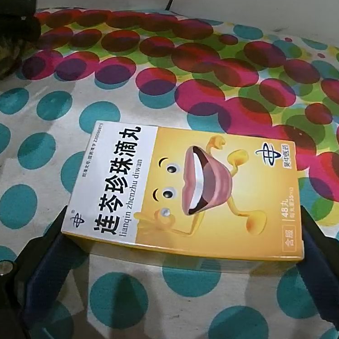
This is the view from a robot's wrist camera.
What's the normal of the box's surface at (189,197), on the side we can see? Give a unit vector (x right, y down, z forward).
[-0.02, -0.47, -0.88]
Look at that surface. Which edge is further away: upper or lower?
upper
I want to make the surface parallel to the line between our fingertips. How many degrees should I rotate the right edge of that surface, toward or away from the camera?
turn it 1° toward the camera
